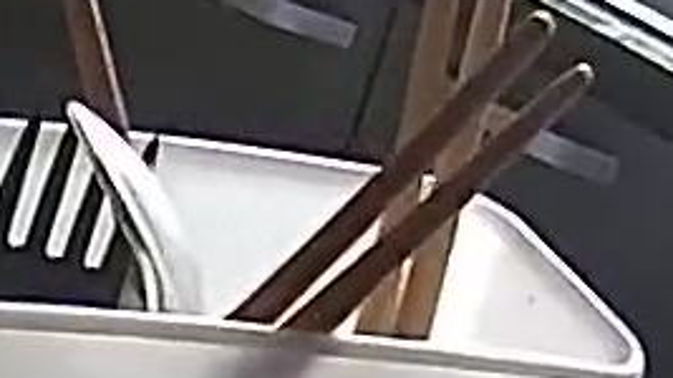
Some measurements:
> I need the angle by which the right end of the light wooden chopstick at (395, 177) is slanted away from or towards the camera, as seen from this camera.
13 degrees towards
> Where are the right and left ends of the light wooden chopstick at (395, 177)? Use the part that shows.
(547, 25) and (241, 330)
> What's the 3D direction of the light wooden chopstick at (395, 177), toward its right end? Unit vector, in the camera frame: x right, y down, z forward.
(0.68, -0.69, -0.25)
